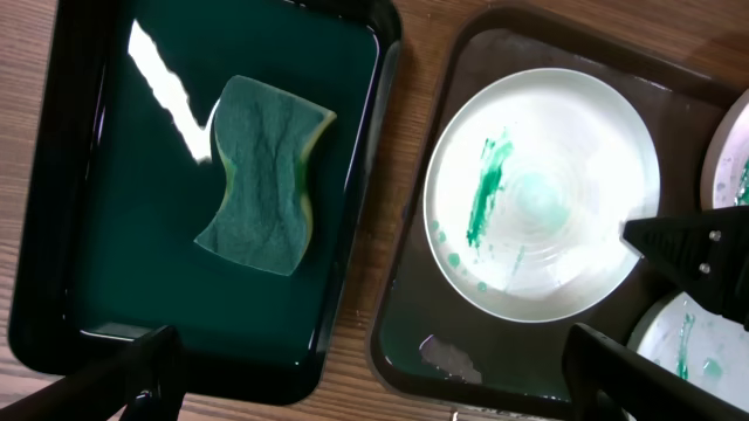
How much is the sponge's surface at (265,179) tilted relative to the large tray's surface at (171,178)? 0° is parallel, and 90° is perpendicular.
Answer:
1 degree.
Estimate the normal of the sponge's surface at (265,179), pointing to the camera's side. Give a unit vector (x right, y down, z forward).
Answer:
x=0.11, y=0.13, z=-0.99
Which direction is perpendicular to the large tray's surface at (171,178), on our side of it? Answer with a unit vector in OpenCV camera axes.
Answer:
x=0.13, y=0.12, z=-0.98
